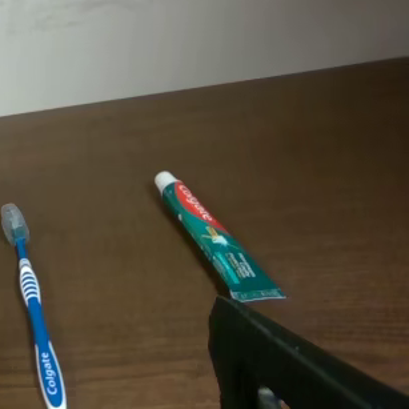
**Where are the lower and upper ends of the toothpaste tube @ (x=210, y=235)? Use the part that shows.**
(x=270, y=306) and (x=157, y=174)

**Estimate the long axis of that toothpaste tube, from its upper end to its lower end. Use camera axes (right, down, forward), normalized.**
x=0.49, y=0.59, z=-0.64

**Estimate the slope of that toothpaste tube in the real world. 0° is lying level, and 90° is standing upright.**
4°

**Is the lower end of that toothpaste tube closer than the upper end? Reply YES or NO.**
YES

